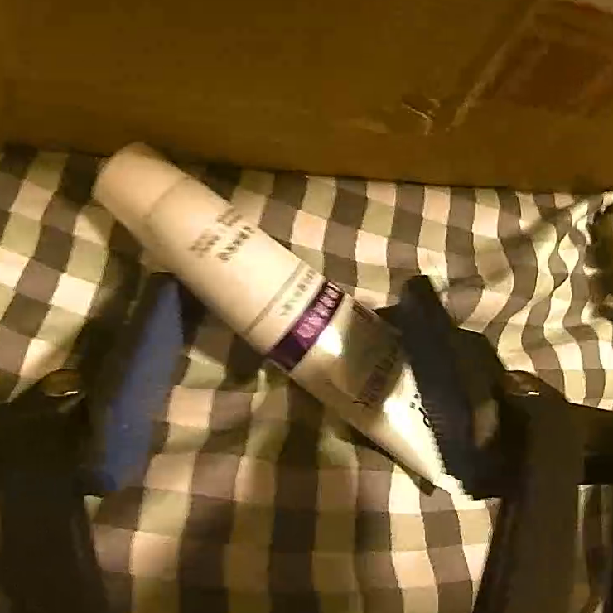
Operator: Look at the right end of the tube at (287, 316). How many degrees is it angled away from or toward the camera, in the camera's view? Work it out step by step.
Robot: Ends: right (468, 468); left (117, 149)
Axis, left to right (right, down, forward): x=0.73, y=0.68, z=0.10
Result: 6° away from the camera
